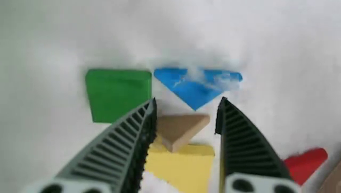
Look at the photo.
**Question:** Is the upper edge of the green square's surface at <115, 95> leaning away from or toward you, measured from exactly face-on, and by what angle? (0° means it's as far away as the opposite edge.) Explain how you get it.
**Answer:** Normal (right, down, forward): [-0.02, 0.63, -0.78]
Result: 39 deg toward me

